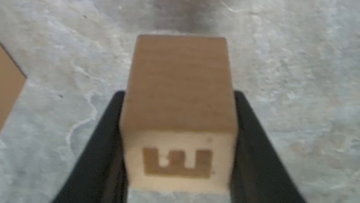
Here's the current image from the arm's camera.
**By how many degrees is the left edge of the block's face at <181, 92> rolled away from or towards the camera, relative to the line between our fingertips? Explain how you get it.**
Normal (right, down, forward): (-0.01, -0.47, -0.88)
Line between the fingertips: (1.00, 0.01, -0.02)
Result: 0 degrees.

